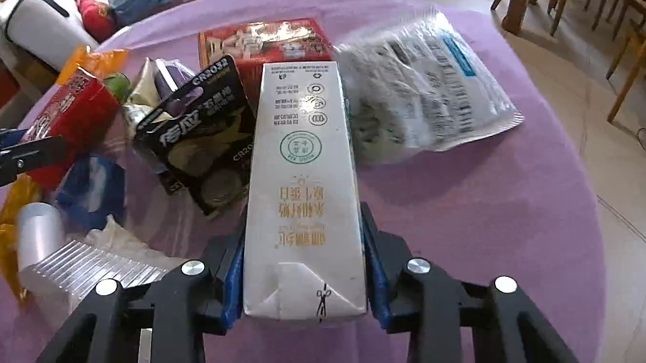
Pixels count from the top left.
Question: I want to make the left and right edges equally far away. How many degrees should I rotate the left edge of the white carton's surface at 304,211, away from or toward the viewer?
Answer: turn it 4° toward the viewer

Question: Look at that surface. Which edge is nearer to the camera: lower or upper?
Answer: the lower edge

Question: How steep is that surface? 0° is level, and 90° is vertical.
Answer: 5°

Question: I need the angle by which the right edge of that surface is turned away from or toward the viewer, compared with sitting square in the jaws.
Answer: 3° toward the viewer

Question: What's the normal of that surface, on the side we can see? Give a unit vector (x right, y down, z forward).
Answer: (-0.01, -0.48, -0.88)

